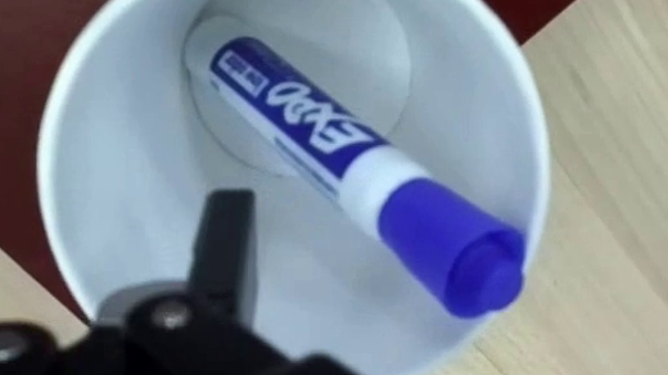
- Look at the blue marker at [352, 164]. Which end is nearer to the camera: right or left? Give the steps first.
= Ends: left [195, 28]; right [512, 302]
Axis, right to left (right, down, forward): x=-0.50, y=-0.46, z=0.74
Result: the right end
